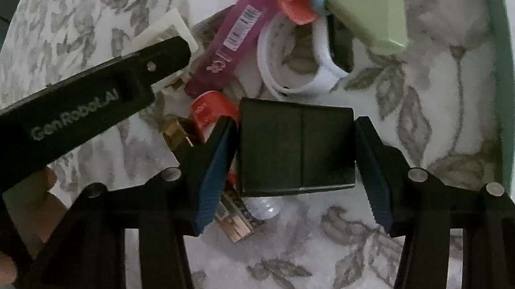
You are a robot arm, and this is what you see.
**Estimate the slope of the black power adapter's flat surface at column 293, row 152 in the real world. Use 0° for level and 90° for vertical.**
35°

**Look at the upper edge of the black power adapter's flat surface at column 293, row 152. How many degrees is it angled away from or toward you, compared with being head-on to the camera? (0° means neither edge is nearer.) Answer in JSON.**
{"direction": "away", "degrees": 6}

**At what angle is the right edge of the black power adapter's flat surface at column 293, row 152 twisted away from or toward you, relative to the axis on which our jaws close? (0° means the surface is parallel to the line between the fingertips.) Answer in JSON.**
{"direction": "away", "degrees": 17}

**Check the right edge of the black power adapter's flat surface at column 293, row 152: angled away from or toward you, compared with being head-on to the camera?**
away

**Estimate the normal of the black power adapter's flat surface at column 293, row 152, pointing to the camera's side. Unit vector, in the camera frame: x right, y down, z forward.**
x=0.18, y=-0.13, z=-0.97

